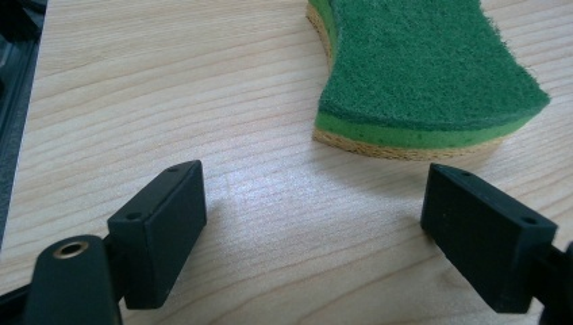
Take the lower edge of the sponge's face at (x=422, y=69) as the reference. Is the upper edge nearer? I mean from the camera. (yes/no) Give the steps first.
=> Normal (right, down, forward): [-0.02, -0.42, -0.91]
Result: No.
